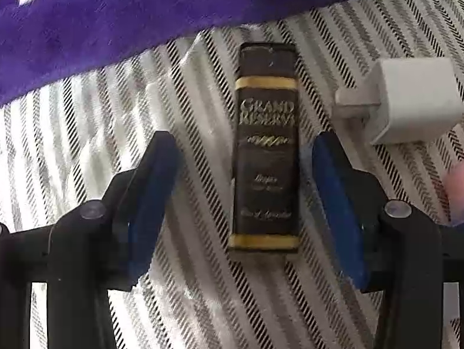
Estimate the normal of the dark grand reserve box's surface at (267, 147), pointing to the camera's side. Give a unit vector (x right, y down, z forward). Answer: [-0.01, -0.20, -0.98]
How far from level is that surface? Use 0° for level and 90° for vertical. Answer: 2°
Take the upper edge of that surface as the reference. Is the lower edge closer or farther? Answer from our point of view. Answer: closer
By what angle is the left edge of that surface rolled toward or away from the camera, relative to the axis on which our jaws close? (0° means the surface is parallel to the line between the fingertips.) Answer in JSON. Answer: {"direction": "none", "degrees": 0}
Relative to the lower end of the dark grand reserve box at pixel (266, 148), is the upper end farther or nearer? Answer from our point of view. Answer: farther
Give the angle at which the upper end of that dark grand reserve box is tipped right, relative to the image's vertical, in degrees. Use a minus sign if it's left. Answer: 2
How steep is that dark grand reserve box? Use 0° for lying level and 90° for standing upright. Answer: 0°
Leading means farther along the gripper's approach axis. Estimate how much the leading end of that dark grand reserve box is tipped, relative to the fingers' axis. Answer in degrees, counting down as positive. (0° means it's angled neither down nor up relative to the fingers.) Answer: -43
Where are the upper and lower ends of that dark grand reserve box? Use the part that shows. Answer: (269, 42) and (263, 253)
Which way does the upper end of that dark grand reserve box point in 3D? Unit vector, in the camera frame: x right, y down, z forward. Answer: [0.06, -0.98, 0.20]
